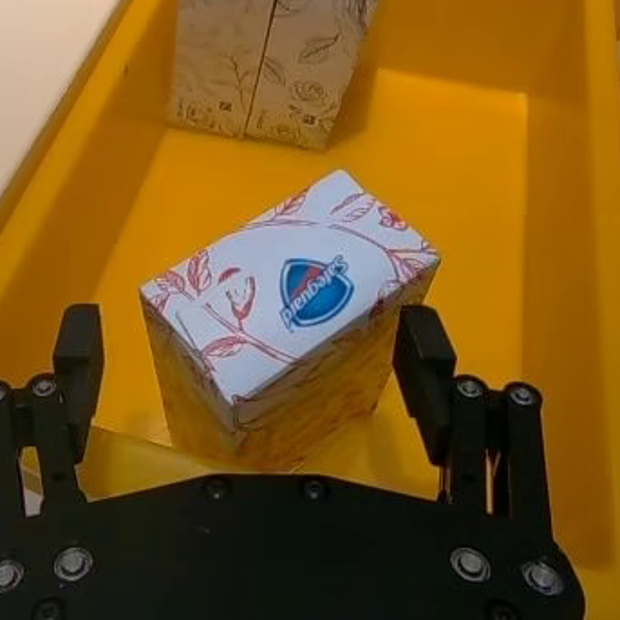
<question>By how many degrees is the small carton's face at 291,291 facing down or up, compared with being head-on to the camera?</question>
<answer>27° up</answer>
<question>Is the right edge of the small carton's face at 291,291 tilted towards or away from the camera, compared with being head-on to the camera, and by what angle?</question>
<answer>6° away</answer>
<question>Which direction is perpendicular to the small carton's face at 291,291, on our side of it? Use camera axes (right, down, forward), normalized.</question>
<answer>x=0.12, y=-0.43, z=-0.89</answer>
